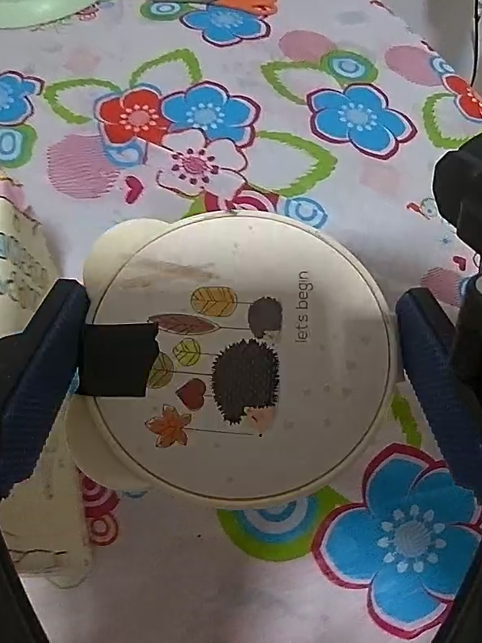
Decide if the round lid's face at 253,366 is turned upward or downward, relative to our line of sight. up
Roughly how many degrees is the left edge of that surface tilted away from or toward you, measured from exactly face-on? 3 degrees toward
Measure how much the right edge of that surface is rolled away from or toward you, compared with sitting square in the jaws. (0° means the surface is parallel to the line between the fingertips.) 0 degrees
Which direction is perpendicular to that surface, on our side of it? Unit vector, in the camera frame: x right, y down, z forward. [0.02, -0.24, -0.97]
